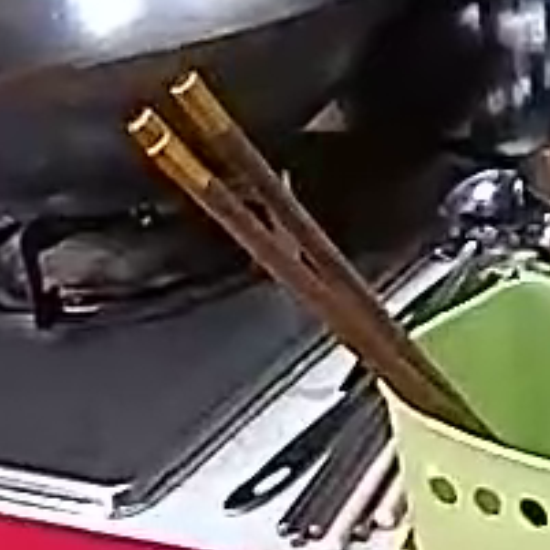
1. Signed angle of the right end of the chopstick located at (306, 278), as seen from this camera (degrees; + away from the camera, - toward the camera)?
28
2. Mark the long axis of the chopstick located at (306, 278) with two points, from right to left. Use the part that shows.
(483, 436) and (134, 116)
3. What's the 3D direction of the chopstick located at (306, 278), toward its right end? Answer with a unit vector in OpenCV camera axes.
[0.67, 0.59, 0.45]
